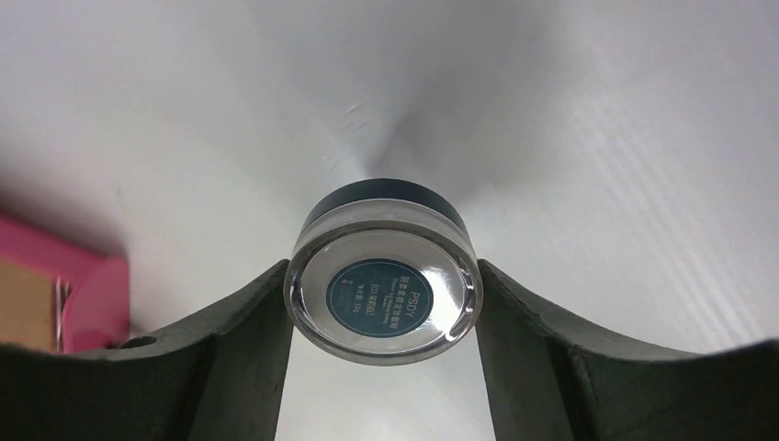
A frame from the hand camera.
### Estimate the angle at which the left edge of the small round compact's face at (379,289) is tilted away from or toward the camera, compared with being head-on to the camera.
away by 5°

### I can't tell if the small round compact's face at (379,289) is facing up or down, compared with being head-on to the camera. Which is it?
down

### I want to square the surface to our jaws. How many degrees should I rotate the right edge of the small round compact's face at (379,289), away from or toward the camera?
turn it away from the camera by 3°

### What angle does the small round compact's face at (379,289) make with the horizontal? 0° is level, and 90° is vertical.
12°

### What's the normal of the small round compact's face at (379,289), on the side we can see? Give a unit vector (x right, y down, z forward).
x=-0.04, y=0.48, z=-0.88

